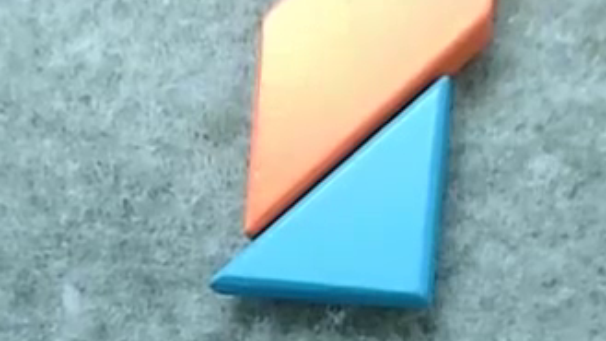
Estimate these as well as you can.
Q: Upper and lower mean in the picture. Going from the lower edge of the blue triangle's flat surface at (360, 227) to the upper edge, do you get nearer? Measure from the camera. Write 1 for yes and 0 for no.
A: 0
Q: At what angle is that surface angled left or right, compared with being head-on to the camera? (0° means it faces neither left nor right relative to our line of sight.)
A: left by 7 deg
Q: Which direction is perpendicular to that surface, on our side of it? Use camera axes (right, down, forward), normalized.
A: (-0.18, -0.38, -0.91)
